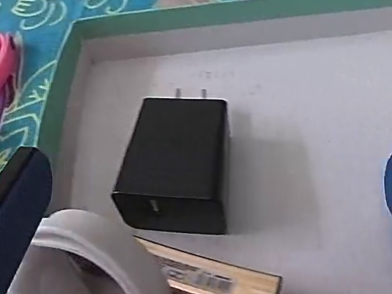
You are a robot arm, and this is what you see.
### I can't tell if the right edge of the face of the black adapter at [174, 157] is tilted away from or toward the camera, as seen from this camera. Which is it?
Toward the camera.

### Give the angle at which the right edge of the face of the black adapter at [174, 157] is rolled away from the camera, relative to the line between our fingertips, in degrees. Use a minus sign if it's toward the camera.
-4

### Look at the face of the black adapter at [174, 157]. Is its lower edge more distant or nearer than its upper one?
Nearer.

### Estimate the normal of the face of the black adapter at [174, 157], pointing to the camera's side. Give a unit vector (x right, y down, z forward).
[-0.10, -0.60, -0.80]

